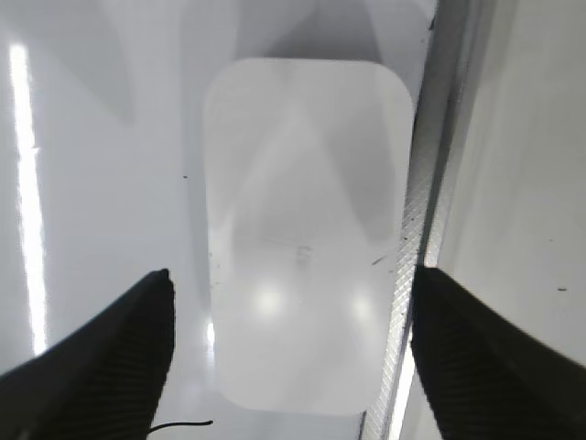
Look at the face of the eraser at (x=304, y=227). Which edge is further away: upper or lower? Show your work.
Normal (right, down, forward): [-0.09, 0.41, -0.91]
Result: lower
